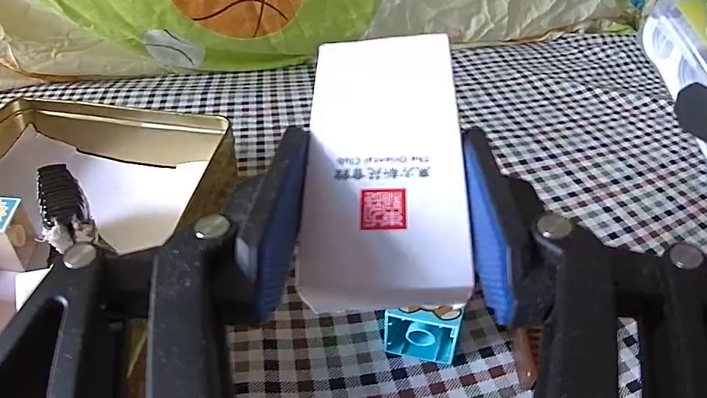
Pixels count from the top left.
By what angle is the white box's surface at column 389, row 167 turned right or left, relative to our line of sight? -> 6° left
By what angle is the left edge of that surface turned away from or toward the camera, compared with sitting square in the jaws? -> 7° away
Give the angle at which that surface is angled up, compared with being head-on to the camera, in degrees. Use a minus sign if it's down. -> 26
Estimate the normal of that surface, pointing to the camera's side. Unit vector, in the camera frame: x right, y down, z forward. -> (-0.16, -0.38, -0.91)
